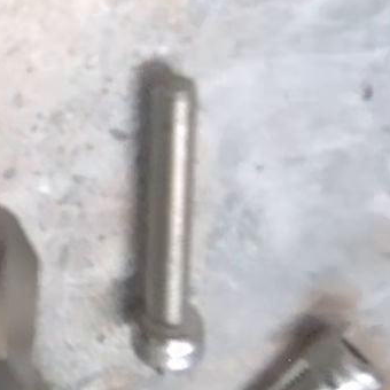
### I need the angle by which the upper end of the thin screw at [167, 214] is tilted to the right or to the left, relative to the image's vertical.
0°

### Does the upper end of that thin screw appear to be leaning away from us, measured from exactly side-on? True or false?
False

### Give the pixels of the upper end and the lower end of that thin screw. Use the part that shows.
[167, 64] and [166, 372]

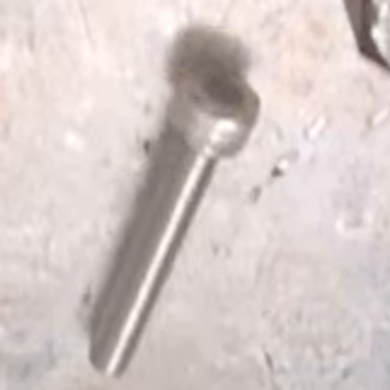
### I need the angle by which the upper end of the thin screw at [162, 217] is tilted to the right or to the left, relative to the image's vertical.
23° to the right

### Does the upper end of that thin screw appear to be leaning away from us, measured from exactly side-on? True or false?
False

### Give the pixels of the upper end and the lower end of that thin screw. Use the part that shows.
[225, 70] and [96, 370]

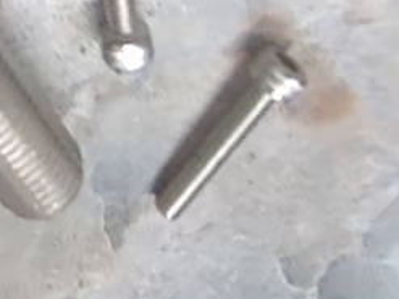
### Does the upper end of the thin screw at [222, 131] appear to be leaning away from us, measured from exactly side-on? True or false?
False

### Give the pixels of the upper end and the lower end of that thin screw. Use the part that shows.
[289, 56] and [155, 207]

